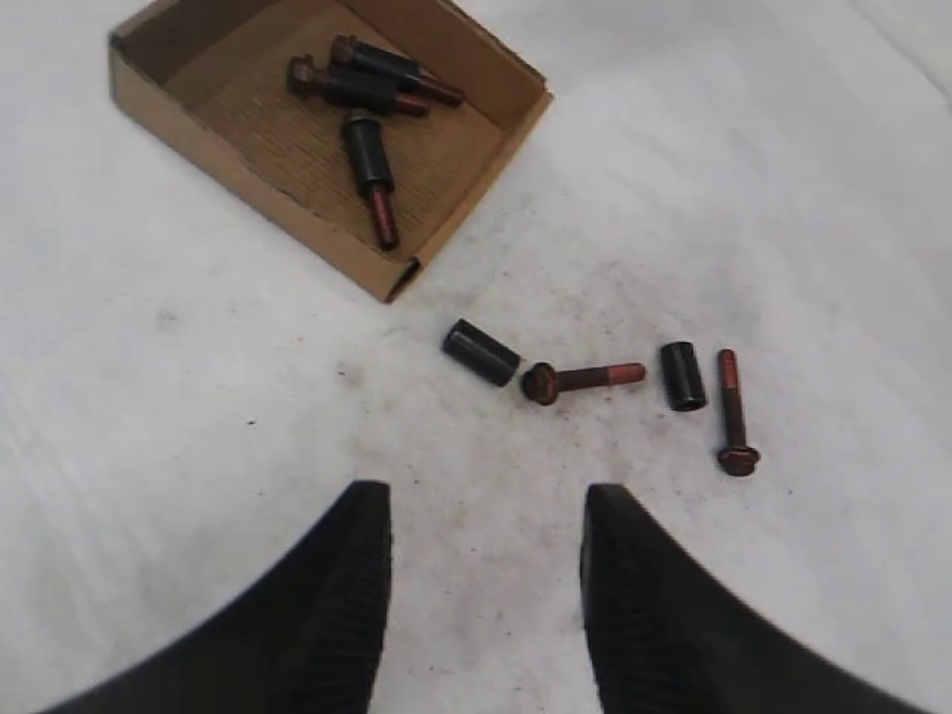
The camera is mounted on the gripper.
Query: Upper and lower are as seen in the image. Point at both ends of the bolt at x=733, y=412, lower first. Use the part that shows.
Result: x=741, y=476 and x=725, y=350
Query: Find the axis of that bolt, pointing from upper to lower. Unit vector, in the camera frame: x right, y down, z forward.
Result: (-0.11, 0.79, -0.60)
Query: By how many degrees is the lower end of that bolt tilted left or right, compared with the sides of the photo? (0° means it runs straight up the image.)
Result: Right by 8°
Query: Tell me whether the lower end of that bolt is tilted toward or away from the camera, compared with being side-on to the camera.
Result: Toward the camera
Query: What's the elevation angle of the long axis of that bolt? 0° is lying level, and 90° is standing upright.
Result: 7°
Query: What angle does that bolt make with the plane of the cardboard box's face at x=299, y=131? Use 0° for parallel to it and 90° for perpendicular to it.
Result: 8°
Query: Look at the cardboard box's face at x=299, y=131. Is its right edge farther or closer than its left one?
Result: Farther
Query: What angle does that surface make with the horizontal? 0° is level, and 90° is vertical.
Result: 1°
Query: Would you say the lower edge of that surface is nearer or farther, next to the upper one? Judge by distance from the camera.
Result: Nearer
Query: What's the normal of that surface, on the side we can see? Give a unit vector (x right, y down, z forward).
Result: (0.41, -0.39, -0.82)
